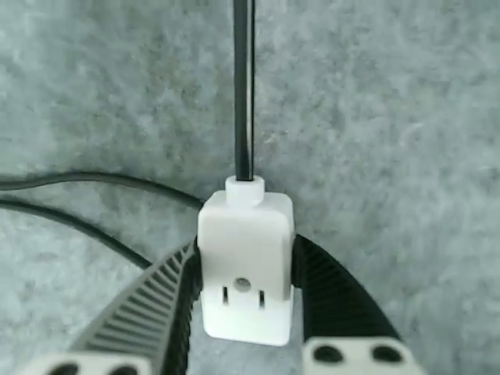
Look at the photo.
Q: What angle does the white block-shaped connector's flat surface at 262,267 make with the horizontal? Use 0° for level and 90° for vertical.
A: 4°
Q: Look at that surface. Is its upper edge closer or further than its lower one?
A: closer
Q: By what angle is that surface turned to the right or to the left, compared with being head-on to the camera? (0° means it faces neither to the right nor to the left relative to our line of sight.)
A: to the left by 10°
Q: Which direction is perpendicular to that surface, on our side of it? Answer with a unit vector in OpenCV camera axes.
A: [-0.17, 0.33, -0.93]
